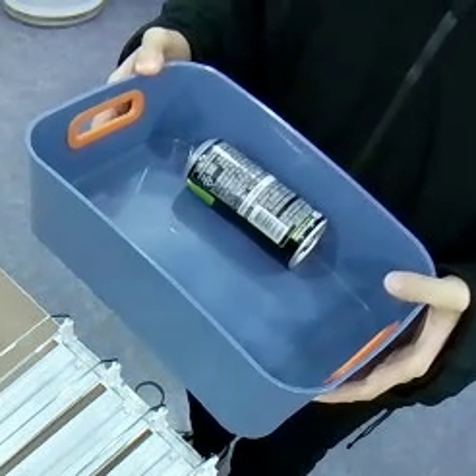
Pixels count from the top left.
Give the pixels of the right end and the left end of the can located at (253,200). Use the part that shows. (314,248) and (191,154)
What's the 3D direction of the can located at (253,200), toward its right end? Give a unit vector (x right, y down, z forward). x=0.77, y=0.61, z=-0.19
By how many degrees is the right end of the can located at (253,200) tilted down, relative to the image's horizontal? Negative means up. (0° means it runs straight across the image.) 37
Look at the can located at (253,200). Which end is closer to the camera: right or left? The right end.
